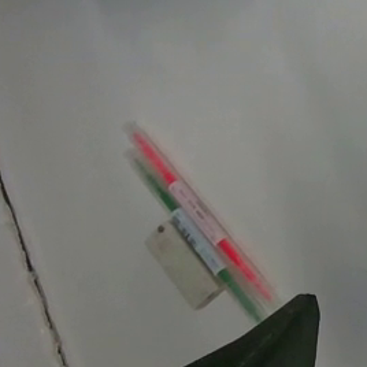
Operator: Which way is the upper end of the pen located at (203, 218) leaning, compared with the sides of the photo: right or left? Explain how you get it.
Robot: Ends: upper (130, 127); lower (271, 300)
Result: left
